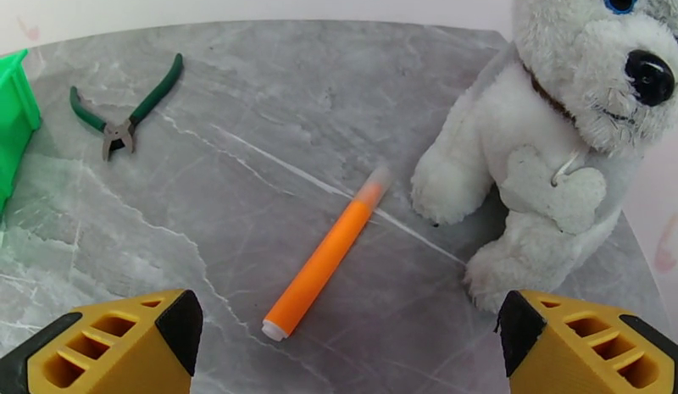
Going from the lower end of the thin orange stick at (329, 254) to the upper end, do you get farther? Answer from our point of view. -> yep
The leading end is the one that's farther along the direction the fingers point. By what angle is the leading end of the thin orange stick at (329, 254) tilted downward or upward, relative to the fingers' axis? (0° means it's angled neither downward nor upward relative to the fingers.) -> 13° up
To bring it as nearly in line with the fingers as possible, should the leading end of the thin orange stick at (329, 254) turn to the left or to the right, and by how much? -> turn it 30° left
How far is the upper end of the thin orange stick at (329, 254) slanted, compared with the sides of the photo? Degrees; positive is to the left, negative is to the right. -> -35
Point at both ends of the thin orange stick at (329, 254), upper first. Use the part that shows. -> (387, 168) and (269, 337)
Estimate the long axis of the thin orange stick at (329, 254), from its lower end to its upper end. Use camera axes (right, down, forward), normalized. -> x=0.50, y=-0.66, z=0.56
